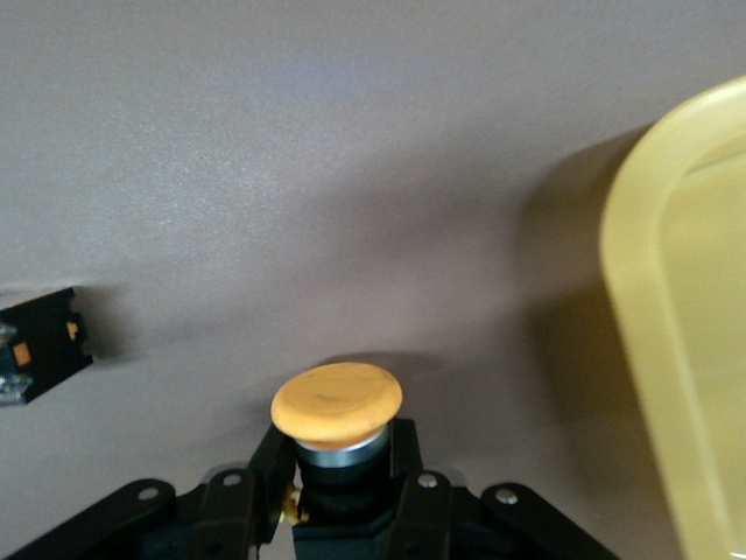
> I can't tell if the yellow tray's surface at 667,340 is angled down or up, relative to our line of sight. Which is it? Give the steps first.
Normal (right, down, forward): (-0.04, 0.21, -0.98)
Result: Down.
